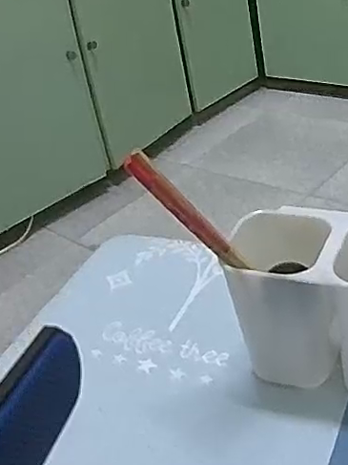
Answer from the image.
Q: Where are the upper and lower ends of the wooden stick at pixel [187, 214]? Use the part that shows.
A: [129, 154] and [247, 273]
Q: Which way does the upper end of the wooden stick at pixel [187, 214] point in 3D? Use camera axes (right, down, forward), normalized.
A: (-0.64, -0.61, -0.47)
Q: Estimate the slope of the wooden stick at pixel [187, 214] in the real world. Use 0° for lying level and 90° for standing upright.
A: 62 degrees
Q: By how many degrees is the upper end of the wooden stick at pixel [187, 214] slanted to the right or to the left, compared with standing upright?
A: Left by 28 degrees
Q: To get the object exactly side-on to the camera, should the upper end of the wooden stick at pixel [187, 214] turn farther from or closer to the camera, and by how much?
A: Turn it farther from the camera by 28 degrees
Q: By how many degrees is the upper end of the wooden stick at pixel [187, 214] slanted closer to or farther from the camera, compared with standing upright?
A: Closer by 2 degrees
